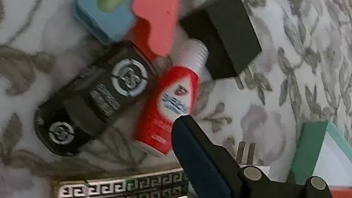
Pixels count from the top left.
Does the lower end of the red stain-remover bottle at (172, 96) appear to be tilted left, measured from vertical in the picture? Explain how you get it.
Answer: Ends: lower (140, 148); upper (201, 42)
Result: yes
